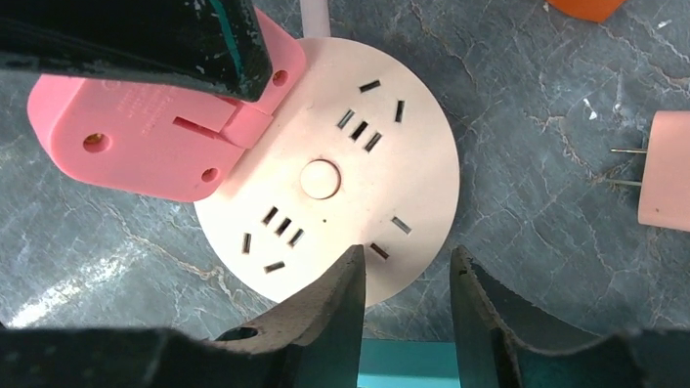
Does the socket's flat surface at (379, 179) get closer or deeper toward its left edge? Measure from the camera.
deeper
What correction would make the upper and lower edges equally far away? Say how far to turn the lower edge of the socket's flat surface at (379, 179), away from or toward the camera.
turn it 3 deg toward the camera
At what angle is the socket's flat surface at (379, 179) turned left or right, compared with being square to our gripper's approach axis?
5 deg left
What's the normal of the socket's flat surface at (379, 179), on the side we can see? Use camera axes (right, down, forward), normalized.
(-0.22, 0.08, -0.97)
